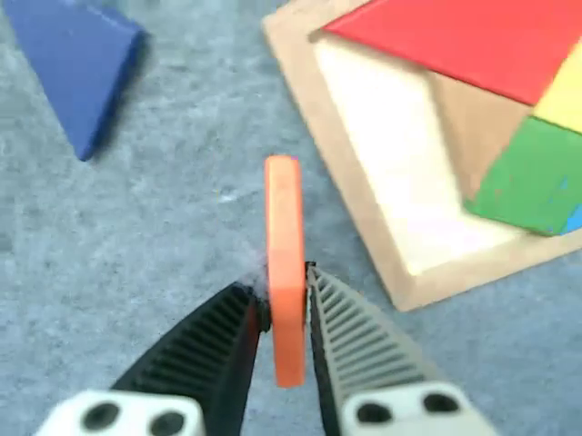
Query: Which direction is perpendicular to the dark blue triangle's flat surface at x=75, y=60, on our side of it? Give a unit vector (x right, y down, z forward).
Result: (-0.01, 0.52, -0.86)
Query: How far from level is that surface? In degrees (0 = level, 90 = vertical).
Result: 2°.
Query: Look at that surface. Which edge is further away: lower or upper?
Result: The lower edge.
